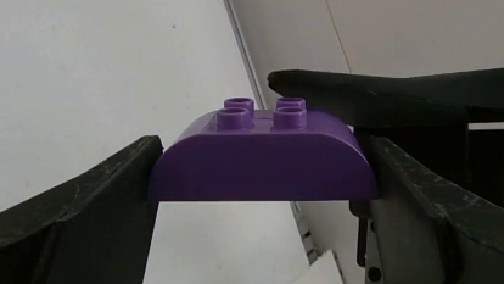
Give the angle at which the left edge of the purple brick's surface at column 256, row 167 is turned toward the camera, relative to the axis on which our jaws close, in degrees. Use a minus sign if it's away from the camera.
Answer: -1
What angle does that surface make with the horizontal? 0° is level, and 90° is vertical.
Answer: 68 degrees
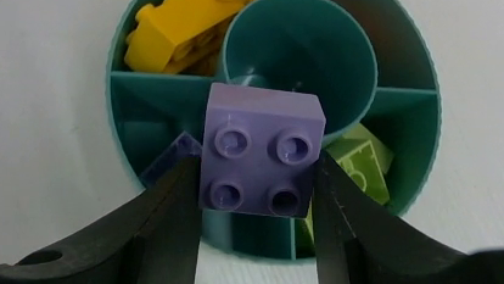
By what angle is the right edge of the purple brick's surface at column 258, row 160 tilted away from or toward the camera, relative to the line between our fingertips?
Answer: away by 3 degrees
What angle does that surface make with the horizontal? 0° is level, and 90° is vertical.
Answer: 35 degrees
